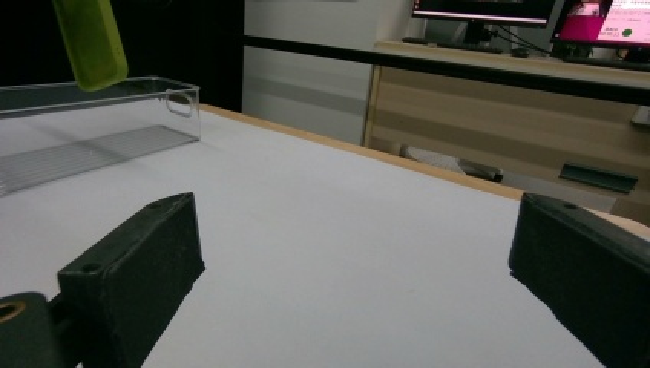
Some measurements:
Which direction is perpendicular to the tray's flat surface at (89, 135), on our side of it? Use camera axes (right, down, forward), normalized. x=0.84, y=0.37, z=-0.39
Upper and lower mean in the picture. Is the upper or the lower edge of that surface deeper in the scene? Lower.
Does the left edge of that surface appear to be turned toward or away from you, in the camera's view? Toward.
